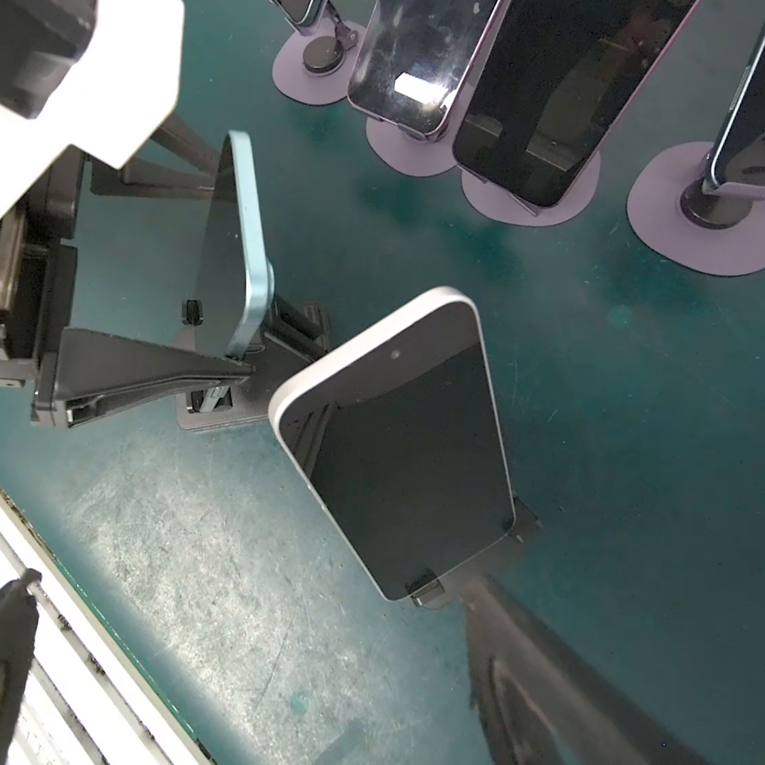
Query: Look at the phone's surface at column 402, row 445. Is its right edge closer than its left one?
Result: no
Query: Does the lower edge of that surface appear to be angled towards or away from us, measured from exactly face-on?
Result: away
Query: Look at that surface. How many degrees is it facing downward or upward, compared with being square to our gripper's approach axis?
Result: 6 degrees down
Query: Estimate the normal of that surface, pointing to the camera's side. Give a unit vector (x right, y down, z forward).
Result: (0.49, 0.57, -0.66)
